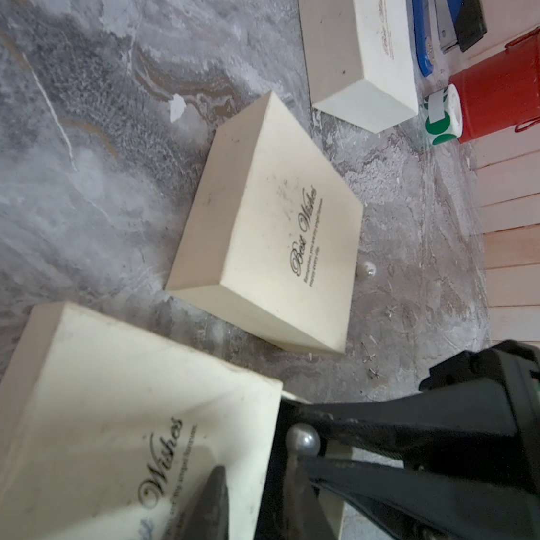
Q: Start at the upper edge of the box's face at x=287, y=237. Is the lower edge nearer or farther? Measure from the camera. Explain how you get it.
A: Normal (right, down, forward): [0.73, -0.11, -0.68]
Result: nearer
